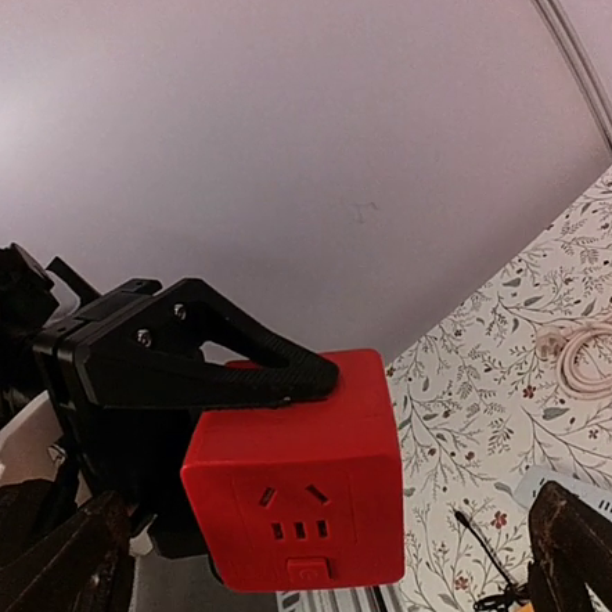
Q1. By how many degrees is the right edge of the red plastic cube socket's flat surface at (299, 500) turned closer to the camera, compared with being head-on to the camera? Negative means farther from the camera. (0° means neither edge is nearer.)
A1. 4

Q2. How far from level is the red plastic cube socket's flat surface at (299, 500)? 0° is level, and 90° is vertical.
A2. 79 degrees.

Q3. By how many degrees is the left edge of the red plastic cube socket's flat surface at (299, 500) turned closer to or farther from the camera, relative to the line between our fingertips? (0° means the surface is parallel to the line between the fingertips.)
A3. 1 degree farther.

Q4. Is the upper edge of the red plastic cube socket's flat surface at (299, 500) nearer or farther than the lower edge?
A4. Nearer.

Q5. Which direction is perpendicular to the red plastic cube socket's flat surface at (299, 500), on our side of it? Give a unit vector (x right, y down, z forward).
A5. x=-0.05, y=0.35, z=-0.94

